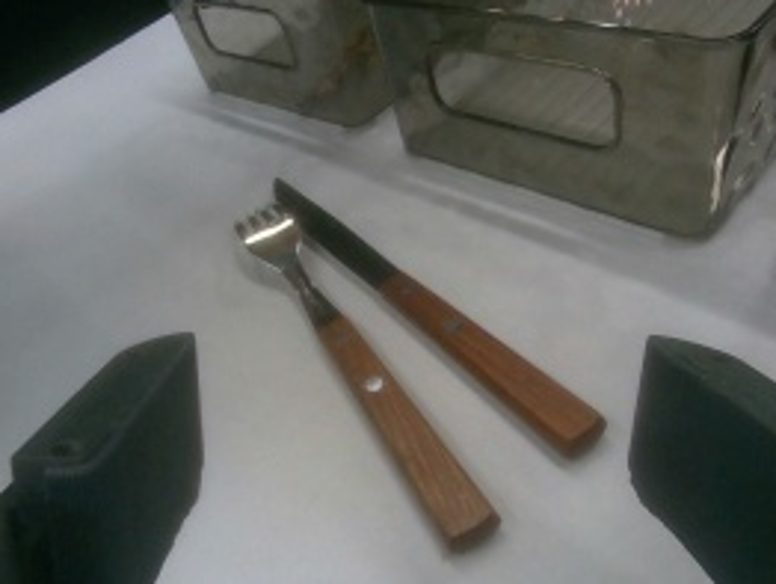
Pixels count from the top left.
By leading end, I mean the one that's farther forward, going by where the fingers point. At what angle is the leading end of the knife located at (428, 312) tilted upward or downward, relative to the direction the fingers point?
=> Upward by 19°.
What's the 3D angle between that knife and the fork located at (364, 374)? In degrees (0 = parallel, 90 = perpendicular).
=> 7°.
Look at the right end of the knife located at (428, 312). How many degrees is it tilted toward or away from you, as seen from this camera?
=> Toward me by 43°.
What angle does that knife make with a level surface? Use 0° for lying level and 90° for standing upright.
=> 1°.
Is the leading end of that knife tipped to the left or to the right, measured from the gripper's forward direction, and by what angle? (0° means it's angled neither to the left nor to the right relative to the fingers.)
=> To the left by 34°.
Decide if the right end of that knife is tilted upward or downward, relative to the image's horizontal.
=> Downward.
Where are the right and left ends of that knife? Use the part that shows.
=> (593, 442) and (271, 187)
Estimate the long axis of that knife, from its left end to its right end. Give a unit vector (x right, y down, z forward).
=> [0.57, 0.47, -0.68]
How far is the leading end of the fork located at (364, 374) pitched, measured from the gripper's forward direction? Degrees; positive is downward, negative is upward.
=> -22
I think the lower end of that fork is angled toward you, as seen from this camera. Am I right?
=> Yes.
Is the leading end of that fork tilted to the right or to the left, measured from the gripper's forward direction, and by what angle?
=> To the left by 28°.
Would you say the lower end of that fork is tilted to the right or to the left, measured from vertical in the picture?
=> To the right.
